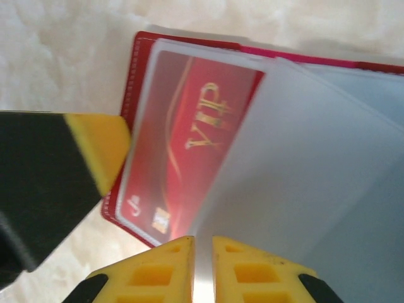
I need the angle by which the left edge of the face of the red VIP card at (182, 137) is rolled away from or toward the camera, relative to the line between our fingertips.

Away by 31 degrees

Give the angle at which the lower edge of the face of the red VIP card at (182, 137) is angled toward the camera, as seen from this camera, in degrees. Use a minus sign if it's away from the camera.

3

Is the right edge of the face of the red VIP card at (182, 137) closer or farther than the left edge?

Closer

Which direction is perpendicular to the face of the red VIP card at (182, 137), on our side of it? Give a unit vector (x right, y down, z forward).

(-0.52, 0.00, -0.86)

